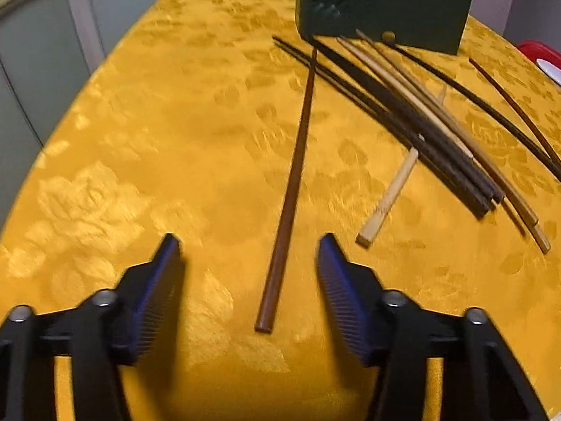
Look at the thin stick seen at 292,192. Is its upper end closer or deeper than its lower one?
Deeper.
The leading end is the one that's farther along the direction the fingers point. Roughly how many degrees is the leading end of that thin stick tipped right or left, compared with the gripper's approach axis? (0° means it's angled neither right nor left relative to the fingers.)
16 degrees right.
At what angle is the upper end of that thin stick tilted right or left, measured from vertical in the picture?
11 degrees right.
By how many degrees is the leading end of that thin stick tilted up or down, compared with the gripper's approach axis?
31 degrees up.
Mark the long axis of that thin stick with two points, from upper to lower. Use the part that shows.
314,50 and 261,332
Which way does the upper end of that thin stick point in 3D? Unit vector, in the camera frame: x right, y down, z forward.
x=0.17, y=-0.79, z=0.59
